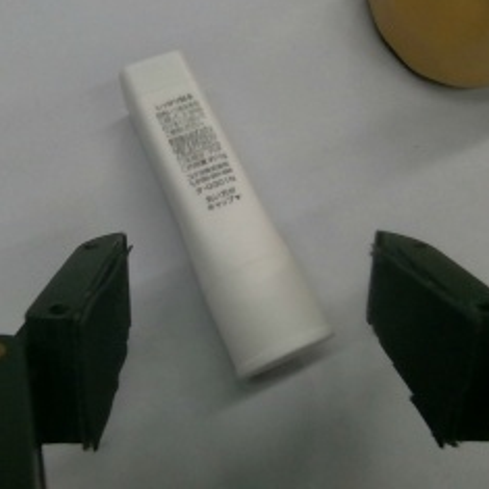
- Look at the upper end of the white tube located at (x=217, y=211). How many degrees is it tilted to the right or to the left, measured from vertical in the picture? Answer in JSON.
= {"direction": "left", "degrees": 24}
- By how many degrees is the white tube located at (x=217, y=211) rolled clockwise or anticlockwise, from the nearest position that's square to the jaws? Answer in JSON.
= {"direction": "anticlockwise", "degrees": 28}
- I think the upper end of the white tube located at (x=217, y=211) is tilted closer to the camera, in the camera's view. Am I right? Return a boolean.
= false
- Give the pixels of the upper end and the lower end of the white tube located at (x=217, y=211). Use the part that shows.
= (x=147, y=57) and (x=284, y=361)
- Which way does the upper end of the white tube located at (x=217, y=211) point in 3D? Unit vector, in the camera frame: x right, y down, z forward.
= x=-0.40, y=-0.87, z=0.29
